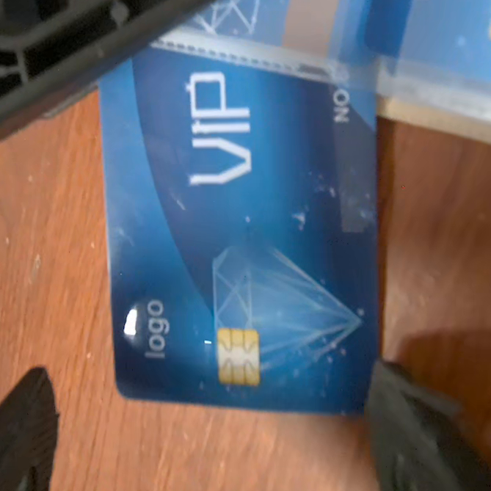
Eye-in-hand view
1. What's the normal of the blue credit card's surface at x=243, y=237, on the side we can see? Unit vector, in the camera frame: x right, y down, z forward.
(-0.28, 0.30, -0.91)
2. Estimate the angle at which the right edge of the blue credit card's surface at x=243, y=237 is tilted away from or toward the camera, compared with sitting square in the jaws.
Toward the camera by 19°
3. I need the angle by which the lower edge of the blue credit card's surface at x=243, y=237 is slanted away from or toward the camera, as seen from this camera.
Away from the camera by 18°
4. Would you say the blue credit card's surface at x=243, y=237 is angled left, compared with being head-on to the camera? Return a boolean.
True
